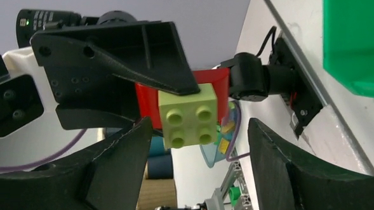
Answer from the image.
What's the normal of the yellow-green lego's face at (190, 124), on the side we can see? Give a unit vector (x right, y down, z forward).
(0.06, 0.52, -0.85)
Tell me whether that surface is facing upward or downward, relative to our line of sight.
Down
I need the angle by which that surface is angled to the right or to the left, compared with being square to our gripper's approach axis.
9 deg right
